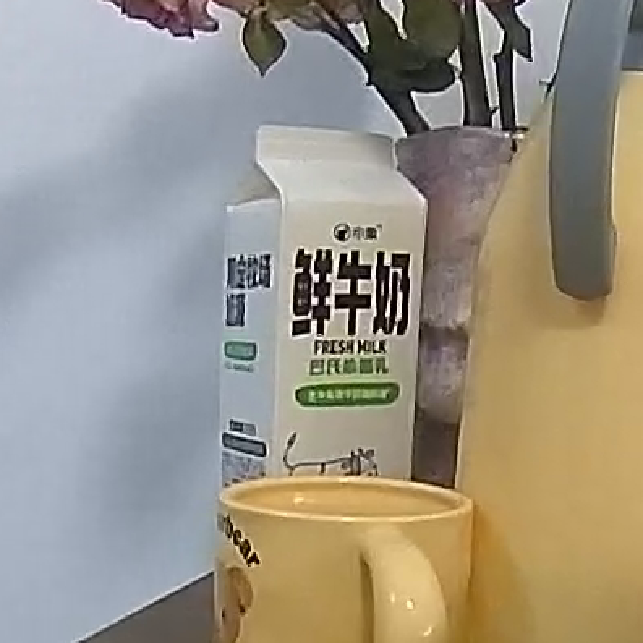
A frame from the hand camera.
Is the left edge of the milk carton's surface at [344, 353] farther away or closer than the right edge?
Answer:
Closer.
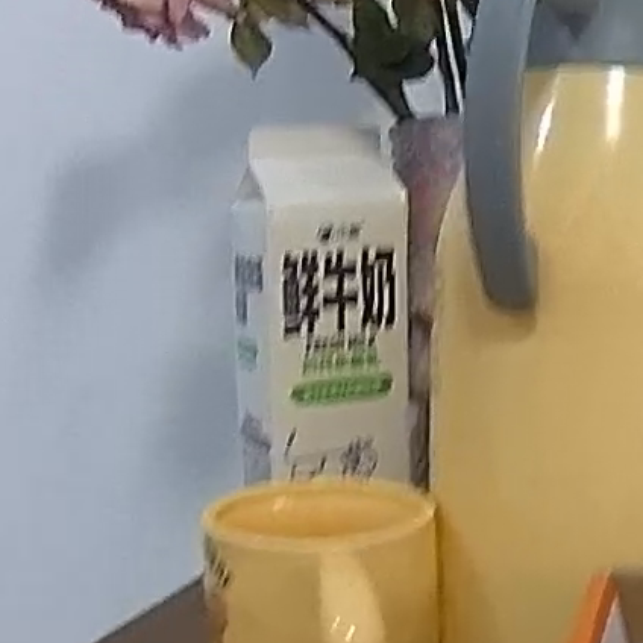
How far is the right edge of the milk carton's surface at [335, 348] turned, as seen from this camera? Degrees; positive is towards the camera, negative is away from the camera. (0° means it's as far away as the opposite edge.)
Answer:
-17
